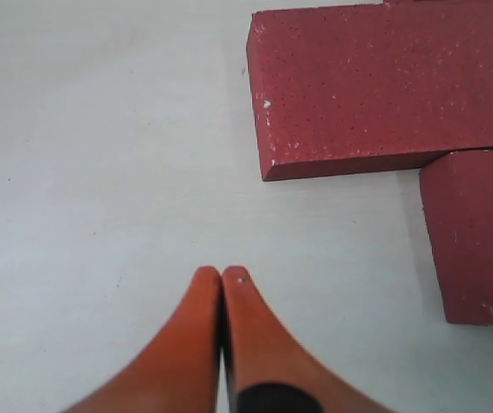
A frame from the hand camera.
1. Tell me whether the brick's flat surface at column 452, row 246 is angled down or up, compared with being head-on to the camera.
Down
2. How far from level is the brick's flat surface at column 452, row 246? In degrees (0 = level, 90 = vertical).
89 deg
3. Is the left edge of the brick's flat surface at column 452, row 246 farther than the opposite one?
Yes
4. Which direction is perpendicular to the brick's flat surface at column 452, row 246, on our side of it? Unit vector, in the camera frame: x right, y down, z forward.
x=-0.99, y=0.07, z=-0.16
